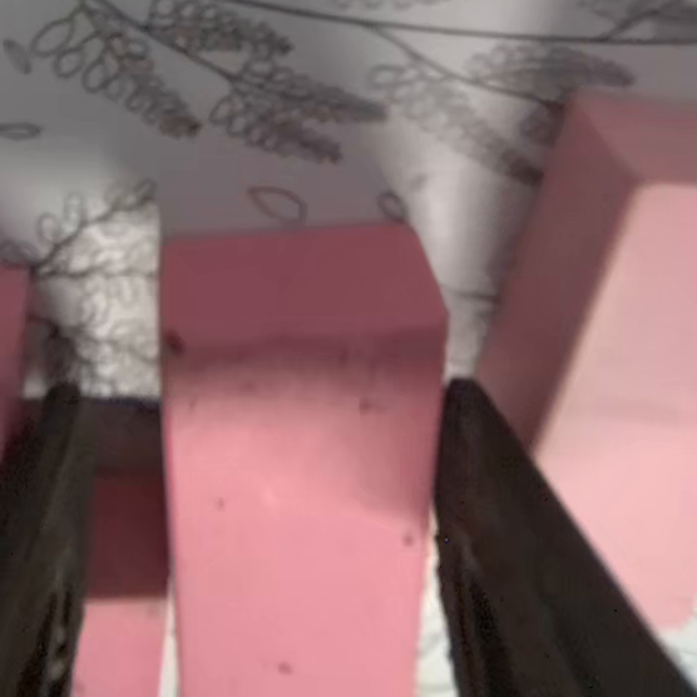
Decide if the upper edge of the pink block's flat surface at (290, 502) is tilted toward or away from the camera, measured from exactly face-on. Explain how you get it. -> Normal (right, down, forward): (0.17, 0.68, -0.72)
Result: toward
